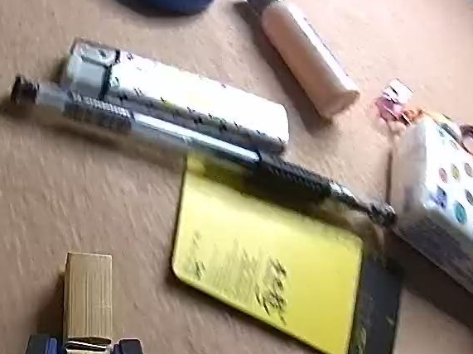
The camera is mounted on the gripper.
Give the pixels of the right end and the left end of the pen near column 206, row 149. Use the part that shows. column 395, row 219 and column 12, row 89
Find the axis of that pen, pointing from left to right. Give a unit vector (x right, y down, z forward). [0.89, 0.29, 0.35]
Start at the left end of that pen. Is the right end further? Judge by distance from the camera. Yes
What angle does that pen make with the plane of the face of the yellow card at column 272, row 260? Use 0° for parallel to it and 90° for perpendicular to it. 2 degrees
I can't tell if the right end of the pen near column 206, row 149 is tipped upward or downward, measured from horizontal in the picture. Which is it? Downward
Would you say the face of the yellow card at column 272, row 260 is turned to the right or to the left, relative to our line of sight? To the right
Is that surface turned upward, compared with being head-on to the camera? Yes
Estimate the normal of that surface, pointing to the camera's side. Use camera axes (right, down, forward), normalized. [0.48, -0.50, -0.72]
